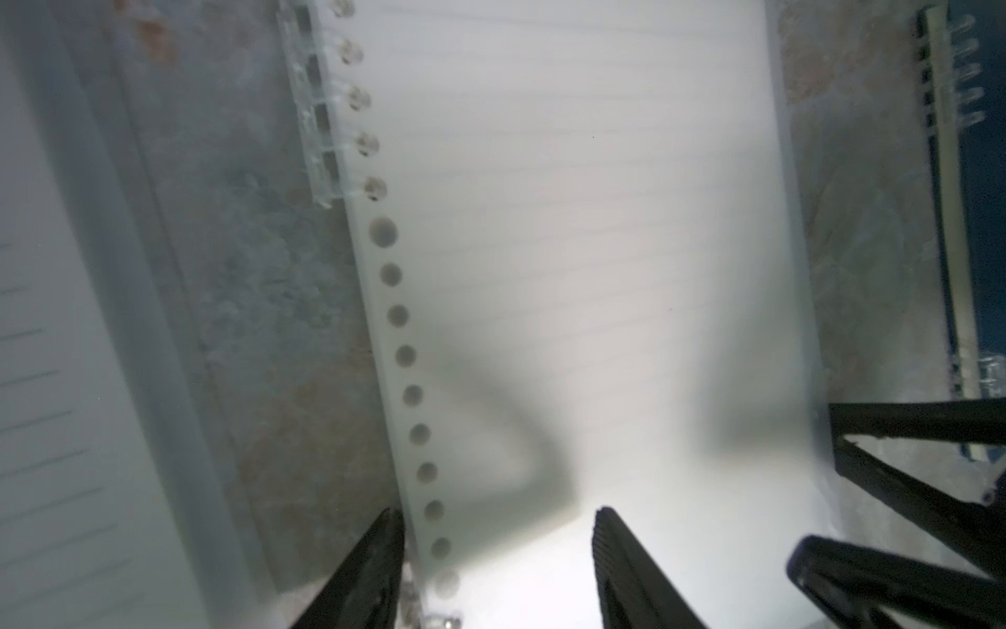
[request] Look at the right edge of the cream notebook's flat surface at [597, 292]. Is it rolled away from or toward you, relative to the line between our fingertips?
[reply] Away
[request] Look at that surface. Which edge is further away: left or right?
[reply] Right
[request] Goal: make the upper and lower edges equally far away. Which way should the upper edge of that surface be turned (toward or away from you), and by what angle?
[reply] 0 deg
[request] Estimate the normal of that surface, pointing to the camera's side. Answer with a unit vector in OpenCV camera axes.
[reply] [0.29, 0.05, -0.96]
